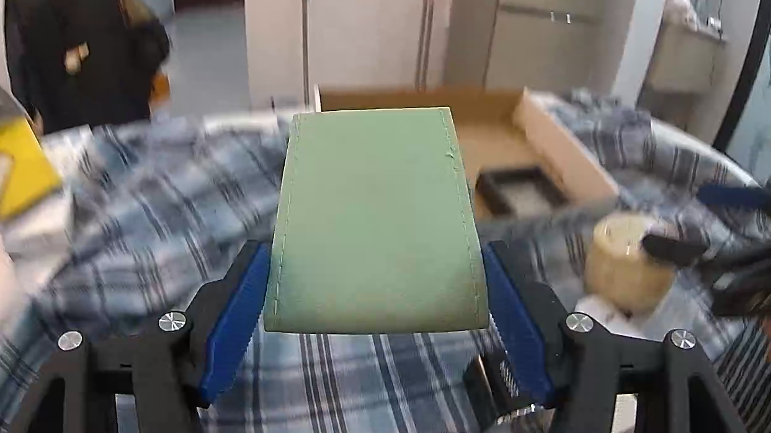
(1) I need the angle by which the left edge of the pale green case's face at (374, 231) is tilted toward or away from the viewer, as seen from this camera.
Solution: 3° away from the viewer
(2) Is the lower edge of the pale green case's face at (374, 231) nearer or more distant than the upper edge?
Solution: nearer
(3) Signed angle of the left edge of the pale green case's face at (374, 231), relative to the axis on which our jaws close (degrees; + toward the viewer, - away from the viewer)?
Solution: -3
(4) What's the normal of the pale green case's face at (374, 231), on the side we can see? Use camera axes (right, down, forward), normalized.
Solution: x=-0.02, y=-0.51, z=-0.86
